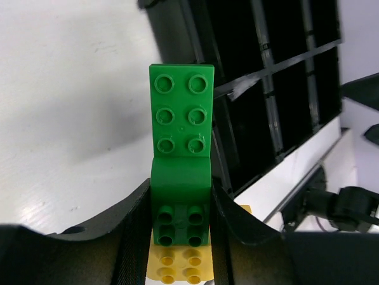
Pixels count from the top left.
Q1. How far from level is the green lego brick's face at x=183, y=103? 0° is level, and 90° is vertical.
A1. 38 degrees

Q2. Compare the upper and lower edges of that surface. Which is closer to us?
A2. upper

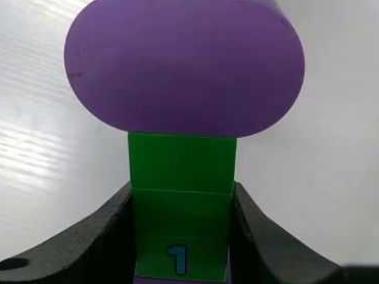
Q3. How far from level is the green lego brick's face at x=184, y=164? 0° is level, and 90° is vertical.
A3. 24 degrees

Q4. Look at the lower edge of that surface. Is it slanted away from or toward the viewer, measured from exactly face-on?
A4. away

